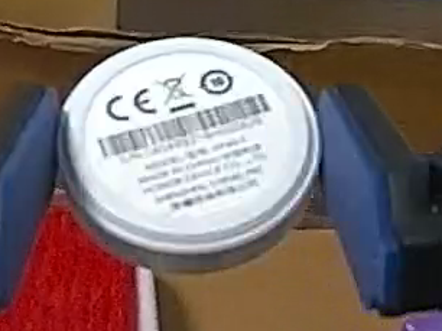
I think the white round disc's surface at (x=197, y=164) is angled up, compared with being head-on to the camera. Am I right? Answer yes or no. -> Yes.
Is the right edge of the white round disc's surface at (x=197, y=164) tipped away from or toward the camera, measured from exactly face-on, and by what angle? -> Away by 2°.
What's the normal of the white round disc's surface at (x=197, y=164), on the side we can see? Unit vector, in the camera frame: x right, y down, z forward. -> (0.04, -0.55, -0.83)
